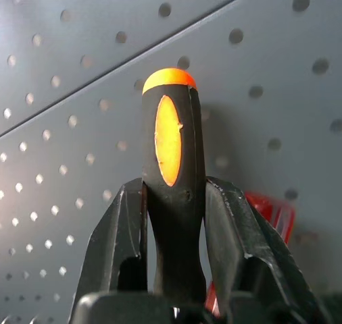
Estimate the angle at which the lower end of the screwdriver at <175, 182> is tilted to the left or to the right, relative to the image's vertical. to the right by 3 degrees
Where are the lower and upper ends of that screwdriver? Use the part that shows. <180, 303> and <169, 68>
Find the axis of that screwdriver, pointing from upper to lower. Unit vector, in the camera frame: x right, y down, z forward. [0.05, 1.00, 0.03]
